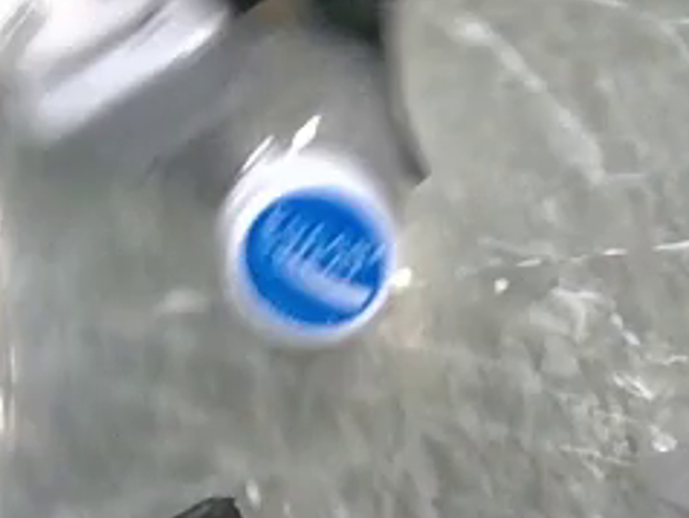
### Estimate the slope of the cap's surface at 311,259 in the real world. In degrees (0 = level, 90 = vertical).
21 degrees

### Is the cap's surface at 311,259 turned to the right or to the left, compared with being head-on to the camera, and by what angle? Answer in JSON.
{"direction": "right", "degrees": 4}

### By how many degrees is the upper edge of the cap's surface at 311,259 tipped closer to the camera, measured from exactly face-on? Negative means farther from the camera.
7

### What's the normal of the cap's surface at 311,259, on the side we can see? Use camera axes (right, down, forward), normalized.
[0.10, 0.12, -0.99]

